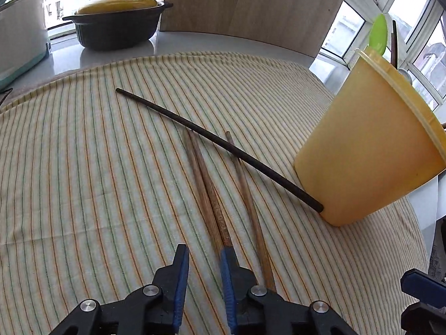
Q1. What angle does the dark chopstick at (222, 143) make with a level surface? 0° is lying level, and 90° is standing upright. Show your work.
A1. Ends: right (323, 210); left (116, 89)
Axis, left to right (right, down, forward): (0.84, 0.52, -0.12)
Up: (0.29, -0.58, -0.76)
Result: 2°

